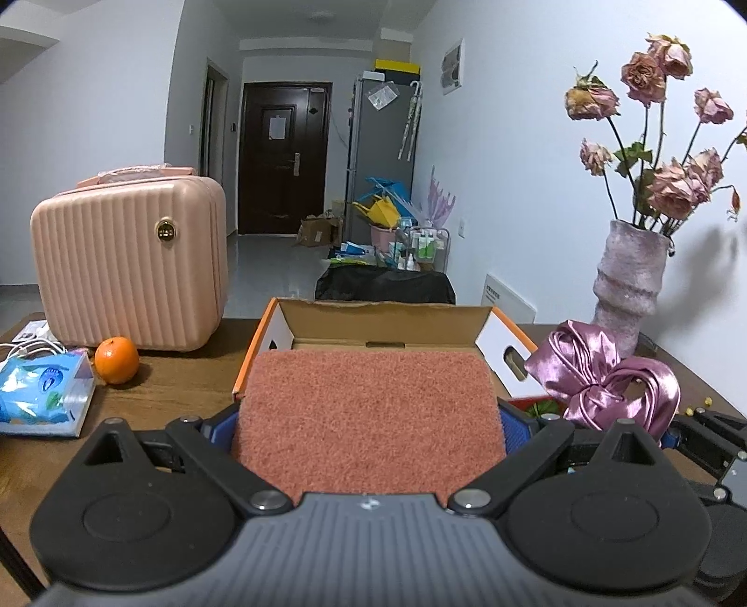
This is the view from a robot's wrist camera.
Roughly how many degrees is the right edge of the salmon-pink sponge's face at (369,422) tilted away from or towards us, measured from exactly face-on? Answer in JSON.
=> {"direction": "away", "degrees": 1}
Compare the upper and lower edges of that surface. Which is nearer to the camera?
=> lower
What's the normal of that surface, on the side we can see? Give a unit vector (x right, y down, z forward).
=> (0.03, -0.73, -0.69)
